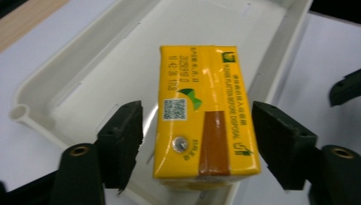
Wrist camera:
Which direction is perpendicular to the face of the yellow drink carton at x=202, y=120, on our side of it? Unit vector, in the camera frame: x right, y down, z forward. (0.00, -0.47, -0.88)
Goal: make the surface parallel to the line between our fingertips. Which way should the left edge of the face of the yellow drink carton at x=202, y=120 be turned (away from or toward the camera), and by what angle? 0°
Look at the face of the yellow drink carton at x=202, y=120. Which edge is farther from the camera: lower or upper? the upper edge
